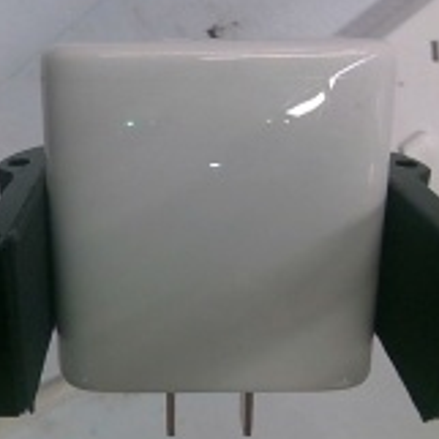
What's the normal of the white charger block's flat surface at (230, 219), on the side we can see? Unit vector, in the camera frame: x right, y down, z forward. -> x=0.08, y=0.29, z=-0.95
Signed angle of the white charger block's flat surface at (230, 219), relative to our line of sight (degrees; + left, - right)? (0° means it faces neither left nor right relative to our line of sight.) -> -6
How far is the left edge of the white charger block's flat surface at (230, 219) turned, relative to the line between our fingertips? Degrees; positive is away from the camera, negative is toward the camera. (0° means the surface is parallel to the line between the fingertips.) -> 1
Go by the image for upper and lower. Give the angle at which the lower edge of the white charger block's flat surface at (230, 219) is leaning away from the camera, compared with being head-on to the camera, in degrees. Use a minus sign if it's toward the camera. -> 17
